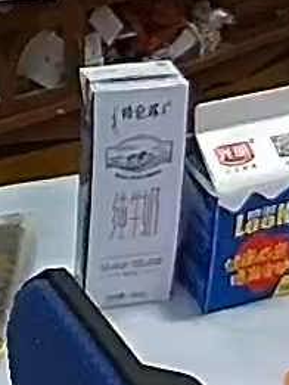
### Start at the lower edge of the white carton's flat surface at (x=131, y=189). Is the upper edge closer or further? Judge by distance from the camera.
closer

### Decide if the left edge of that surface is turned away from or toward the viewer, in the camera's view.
toward

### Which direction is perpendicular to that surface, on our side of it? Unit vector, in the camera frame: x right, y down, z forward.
x=0.25, y=0.42, z=-0.87

